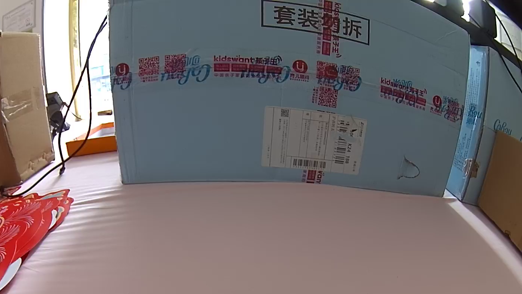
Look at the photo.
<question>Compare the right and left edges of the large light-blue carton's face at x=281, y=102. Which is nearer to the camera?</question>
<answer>left</answer>
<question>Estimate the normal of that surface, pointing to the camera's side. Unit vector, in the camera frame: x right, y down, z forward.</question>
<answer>[0.11, 0.22, -0.97]</answer>
